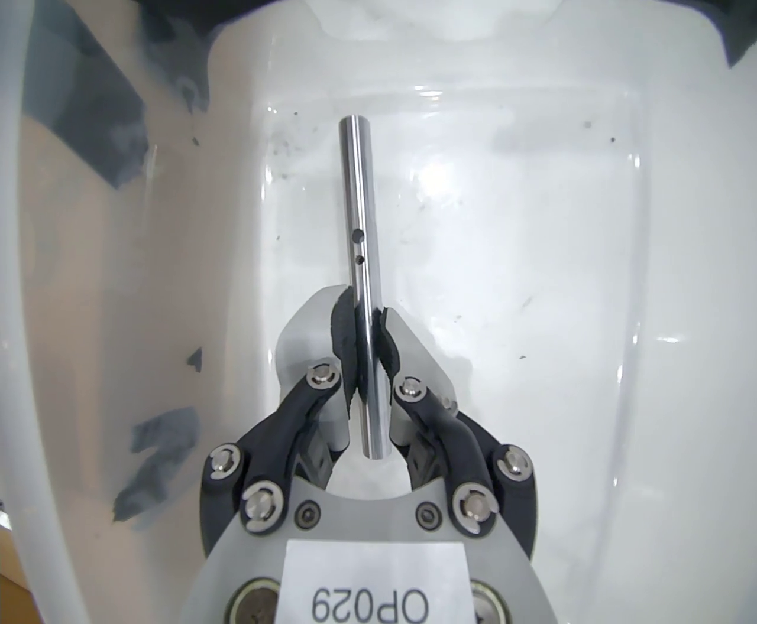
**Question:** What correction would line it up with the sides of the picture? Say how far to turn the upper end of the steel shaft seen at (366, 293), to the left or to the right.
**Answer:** turn it 4 degrees right

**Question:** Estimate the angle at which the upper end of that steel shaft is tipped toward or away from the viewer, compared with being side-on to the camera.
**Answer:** 0 degrees

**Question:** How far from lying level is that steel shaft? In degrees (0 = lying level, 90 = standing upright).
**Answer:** 0 degrees

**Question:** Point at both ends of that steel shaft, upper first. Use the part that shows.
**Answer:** (354, 114) and (377, 459)

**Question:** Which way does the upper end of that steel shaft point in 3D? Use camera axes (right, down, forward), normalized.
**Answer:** x=-0.06, y=-1.00, z=-0.07

